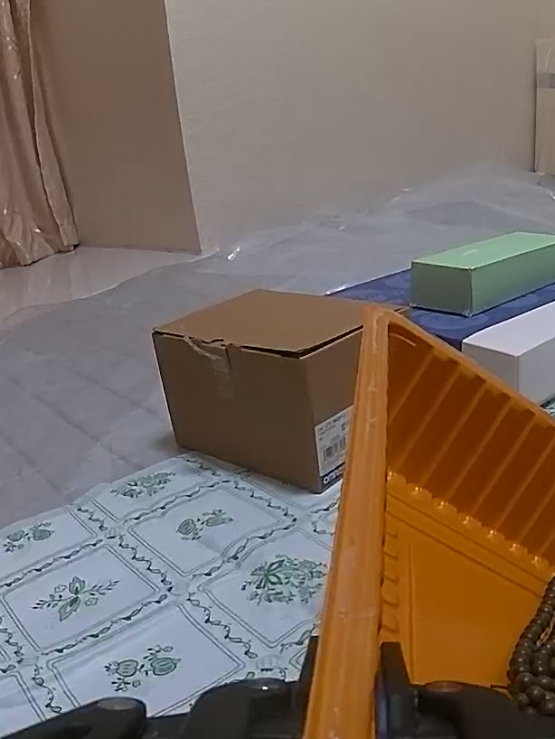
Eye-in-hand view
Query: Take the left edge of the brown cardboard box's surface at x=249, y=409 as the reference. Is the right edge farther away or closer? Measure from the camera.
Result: Closer.
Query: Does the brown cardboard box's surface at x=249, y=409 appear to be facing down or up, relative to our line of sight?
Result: Down.
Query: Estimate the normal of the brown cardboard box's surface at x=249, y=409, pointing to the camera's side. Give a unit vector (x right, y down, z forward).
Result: (-0.67, 0.31, -0.68)
